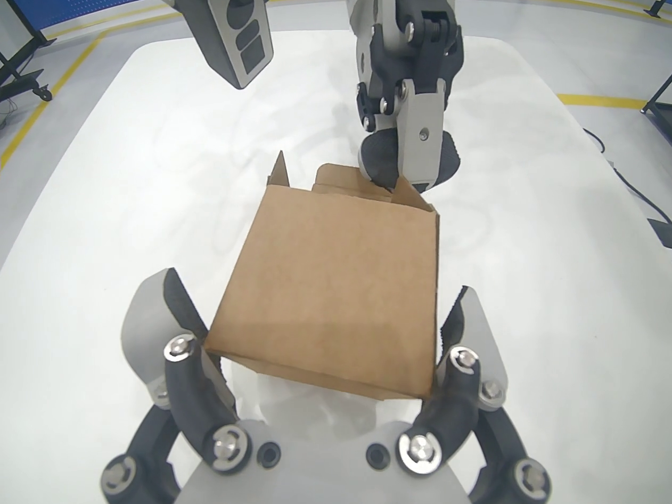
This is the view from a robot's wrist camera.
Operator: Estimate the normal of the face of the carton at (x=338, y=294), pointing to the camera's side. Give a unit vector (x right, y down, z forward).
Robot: (0.07, -0.49, -0.87)
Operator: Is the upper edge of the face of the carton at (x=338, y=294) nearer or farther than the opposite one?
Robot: farther
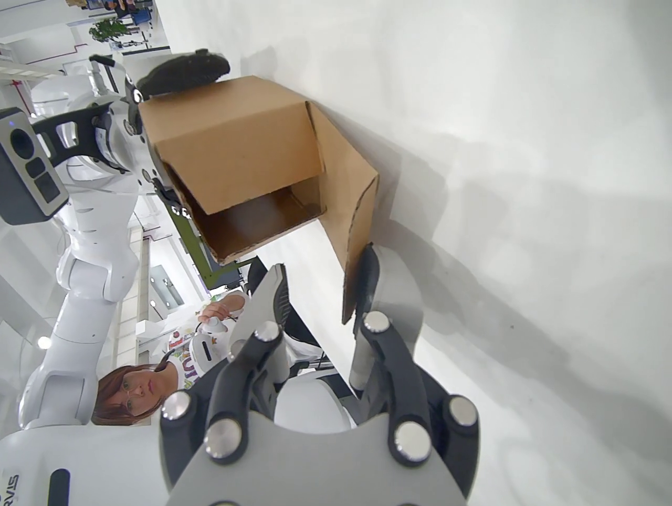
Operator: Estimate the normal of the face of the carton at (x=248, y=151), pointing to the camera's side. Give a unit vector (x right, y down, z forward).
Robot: (0.53, 0.41, -0.74)
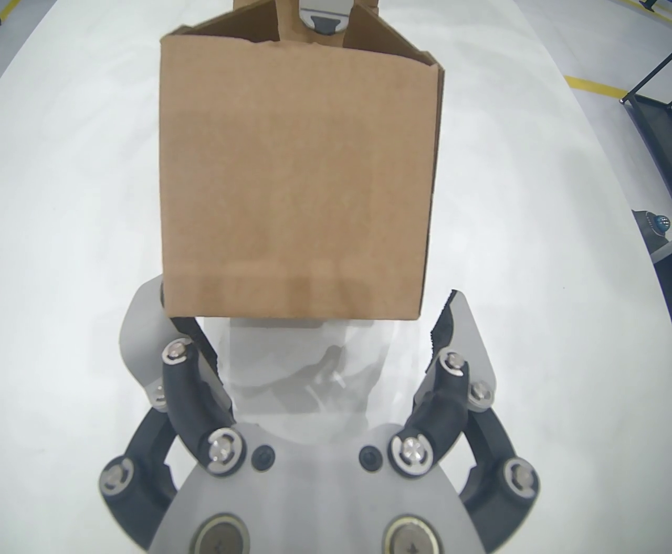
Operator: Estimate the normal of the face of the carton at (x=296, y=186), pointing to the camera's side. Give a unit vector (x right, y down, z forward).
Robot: (0.16, 0.14, -0.98)
